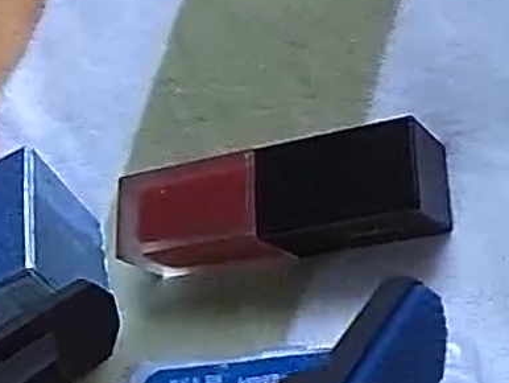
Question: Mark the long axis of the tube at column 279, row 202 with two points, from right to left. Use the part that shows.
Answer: column 448, row 167 and column 112, row 235

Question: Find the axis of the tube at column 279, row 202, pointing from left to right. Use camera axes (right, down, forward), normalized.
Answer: [0.83, -0.18, -0.52]

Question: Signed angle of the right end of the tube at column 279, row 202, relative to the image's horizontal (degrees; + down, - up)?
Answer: -11

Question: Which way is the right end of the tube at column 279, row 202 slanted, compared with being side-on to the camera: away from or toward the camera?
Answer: toward

